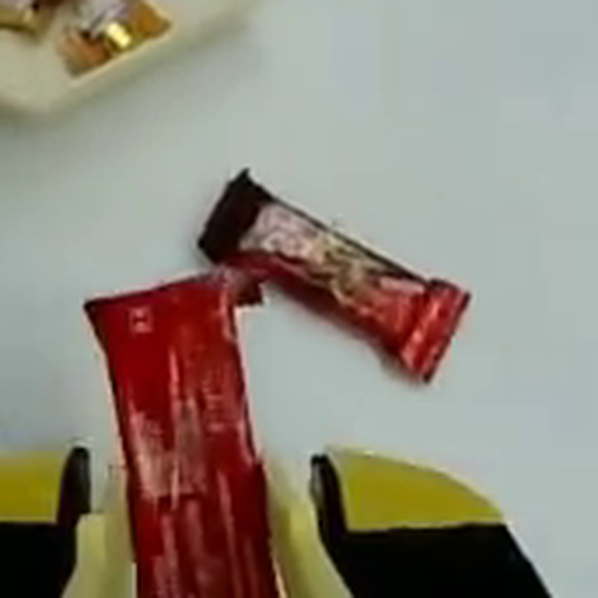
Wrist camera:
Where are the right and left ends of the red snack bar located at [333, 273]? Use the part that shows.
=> [452, 337] and [213, 208]
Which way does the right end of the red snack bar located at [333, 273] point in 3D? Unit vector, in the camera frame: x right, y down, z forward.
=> [0.88, 0.48, 0.01]
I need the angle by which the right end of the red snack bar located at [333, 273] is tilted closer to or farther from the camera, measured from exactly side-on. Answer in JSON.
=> {"direction": "farther", "degrees": 2}
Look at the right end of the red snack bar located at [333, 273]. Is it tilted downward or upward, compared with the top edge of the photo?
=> down
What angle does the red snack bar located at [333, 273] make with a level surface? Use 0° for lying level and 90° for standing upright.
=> 2 degrees
